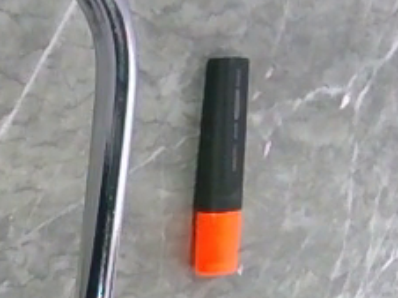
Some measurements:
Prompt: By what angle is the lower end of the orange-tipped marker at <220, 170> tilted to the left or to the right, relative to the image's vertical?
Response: to the left by 3°

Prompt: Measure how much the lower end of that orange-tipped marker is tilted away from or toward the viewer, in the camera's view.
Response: away from the viewer by 3°

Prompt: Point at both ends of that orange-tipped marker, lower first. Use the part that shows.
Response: <214, 276> and <226, 57>

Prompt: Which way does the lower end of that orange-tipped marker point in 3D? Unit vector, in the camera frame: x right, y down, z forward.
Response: [-0.02, 1.00, 0.03]

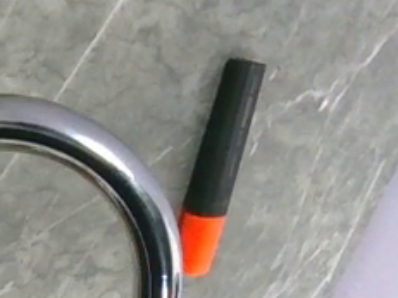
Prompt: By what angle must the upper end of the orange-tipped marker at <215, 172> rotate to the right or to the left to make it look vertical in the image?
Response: turn it to the left by 15°

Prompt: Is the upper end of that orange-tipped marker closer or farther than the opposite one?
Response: closer

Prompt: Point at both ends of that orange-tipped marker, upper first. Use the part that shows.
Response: <244, 59> and <188, 275>

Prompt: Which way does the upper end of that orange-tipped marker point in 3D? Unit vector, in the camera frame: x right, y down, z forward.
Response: [0.22, -0.97, -0.14]

